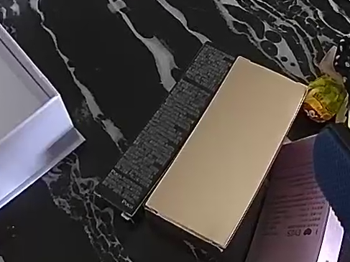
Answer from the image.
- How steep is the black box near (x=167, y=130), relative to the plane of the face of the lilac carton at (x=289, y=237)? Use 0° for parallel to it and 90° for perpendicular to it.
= 8 deg
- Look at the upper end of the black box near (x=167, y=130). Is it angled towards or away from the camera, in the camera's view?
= Away
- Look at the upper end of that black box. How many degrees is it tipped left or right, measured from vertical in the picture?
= Right by 33 deg
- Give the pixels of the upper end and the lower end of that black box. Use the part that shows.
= (x=219, y=47) and (x=112, y=210)
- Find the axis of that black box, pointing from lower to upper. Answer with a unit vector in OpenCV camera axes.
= x=0.50, y=-0.80, z=0.34
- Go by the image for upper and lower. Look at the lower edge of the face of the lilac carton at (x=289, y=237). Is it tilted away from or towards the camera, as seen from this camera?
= Towards
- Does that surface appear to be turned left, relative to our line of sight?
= Yes
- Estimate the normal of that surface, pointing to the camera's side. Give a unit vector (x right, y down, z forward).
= x=-0.76, y=-0.49, z=-0.43
